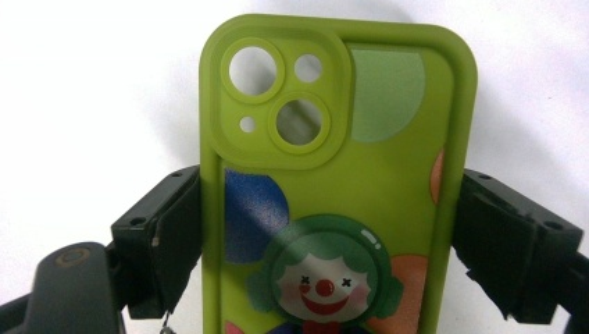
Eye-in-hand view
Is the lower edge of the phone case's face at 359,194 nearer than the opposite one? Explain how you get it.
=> Normal (right, down, forward): x=-0.01, y=0.17, z=-0.98
Result: No.
